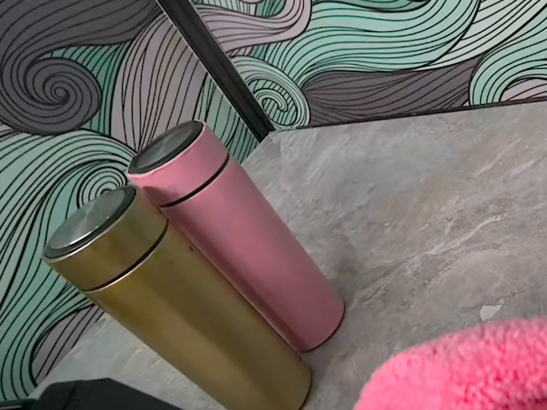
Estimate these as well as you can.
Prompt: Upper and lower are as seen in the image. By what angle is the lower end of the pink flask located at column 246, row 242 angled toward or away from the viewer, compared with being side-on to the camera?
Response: Away from the viewer by 30 deg

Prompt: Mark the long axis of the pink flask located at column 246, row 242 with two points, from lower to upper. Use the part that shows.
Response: column 328, row 337 and column 155, row 138

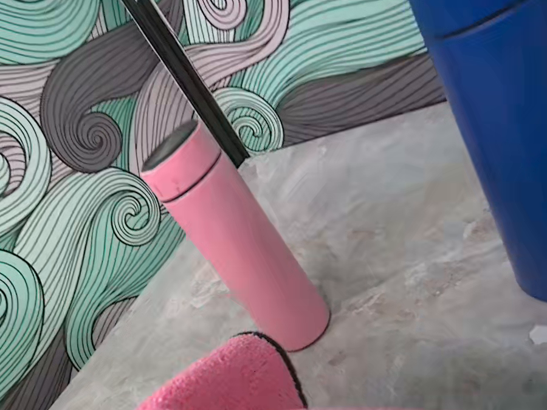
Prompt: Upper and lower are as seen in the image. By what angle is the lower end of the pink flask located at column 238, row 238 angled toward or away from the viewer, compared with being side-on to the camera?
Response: Away from the viewer by 28 deg

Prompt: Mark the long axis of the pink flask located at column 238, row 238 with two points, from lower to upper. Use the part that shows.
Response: column 309, row 345 and column 169, row 134

